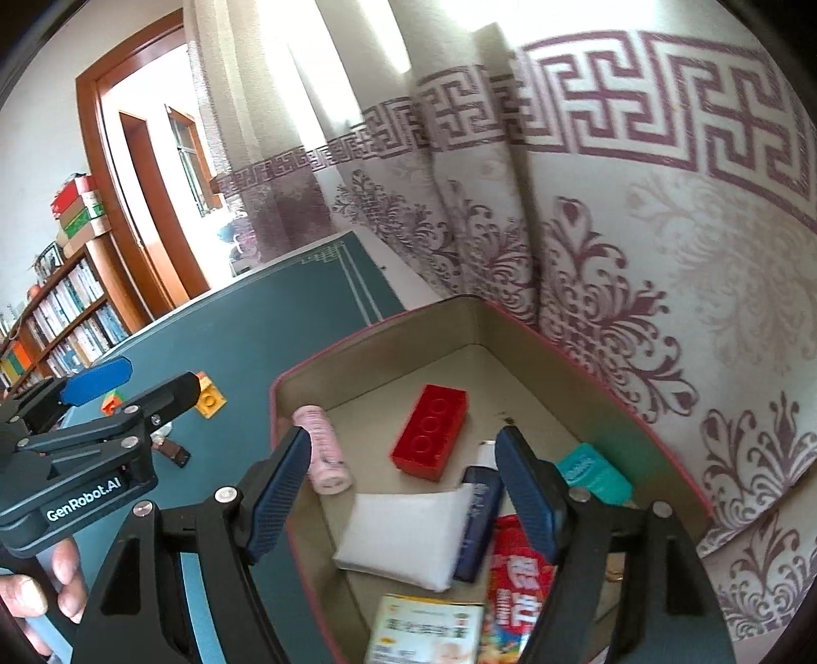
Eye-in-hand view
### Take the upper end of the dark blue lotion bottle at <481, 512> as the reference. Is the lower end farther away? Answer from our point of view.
nope

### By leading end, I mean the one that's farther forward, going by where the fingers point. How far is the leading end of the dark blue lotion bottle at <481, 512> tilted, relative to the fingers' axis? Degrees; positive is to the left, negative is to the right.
-17

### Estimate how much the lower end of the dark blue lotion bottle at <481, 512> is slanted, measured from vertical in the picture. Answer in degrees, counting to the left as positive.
10

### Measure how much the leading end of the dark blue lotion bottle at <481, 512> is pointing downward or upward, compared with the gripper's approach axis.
31° up

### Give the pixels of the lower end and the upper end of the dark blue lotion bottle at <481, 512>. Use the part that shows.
<467, 582> and <491, 441>

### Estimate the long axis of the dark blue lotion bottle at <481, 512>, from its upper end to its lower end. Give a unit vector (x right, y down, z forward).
(-0.24, 0.65, -0.72)

